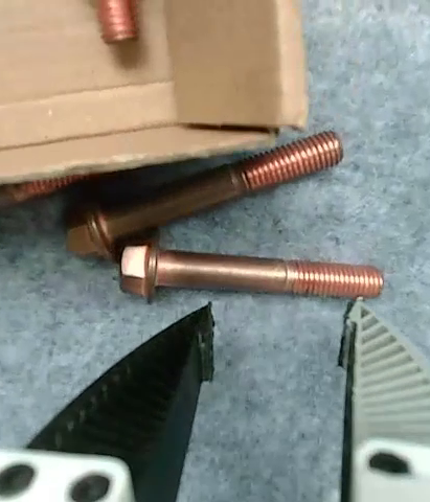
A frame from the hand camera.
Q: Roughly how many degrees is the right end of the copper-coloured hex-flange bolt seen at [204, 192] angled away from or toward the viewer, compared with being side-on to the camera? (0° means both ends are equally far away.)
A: 0°
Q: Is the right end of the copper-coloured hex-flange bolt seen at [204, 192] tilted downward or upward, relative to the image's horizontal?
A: upward
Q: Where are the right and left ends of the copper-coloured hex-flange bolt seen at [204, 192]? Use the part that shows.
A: [341, 142] and [66, 242]
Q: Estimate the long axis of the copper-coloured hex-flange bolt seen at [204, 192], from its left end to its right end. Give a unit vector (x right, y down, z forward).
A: [0.94, -0.34, -0.02]
